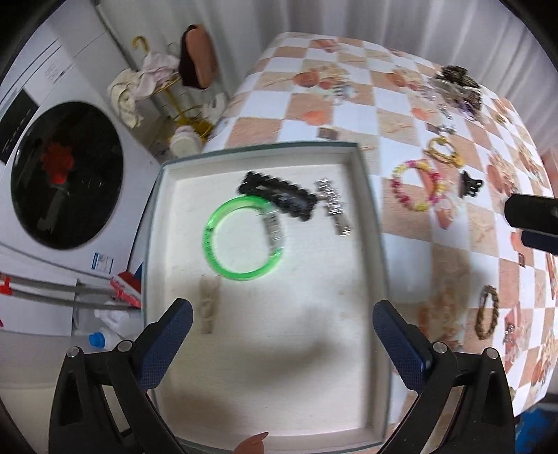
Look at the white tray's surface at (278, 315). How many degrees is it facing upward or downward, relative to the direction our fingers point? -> up by 32 deg
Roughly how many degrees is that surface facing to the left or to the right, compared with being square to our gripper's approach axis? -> left by 6 deg
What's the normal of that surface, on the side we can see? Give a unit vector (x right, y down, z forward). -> (-0.08, -0.33, -0.94)
